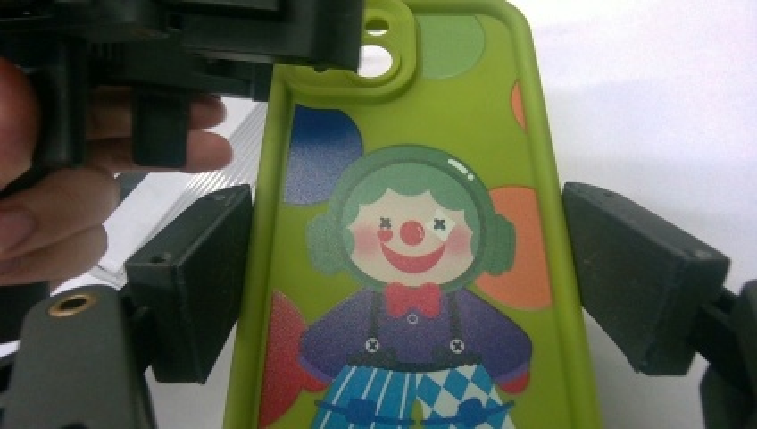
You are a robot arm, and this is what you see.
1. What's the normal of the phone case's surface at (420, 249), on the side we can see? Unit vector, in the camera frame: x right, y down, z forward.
(-0.02, -0.38, -0.93)
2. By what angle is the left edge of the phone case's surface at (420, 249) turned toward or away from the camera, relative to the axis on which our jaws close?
away by 1 degree
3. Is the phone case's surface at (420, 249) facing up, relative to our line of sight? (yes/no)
yes
